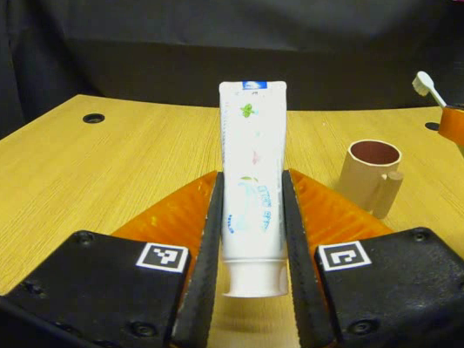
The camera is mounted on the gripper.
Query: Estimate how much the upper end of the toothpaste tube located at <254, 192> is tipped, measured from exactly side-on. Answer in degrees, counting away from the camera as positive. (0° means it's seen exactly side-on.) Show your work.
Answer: Ends: upper <253, 81>; lower <256, 298>
Axis, lower to upper (right, down, forward): (0.02, -0.99, 0.14)
Result: 5
